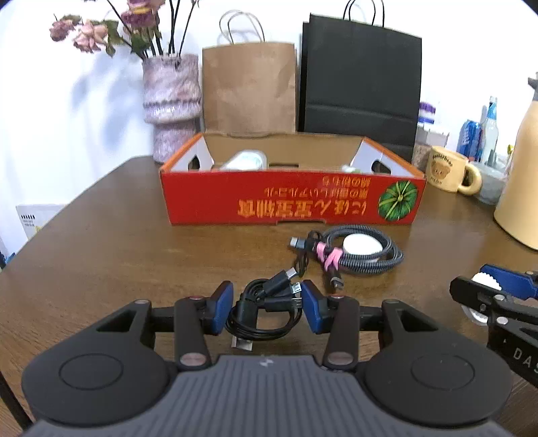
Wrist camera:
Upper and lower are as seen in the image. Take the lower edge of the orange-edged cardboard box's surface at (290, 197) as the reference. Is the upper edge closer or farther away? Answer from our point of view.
Closer.

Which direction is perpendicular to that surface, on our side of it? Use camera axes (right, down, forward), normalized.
(0.05, 0.55, -0.83)

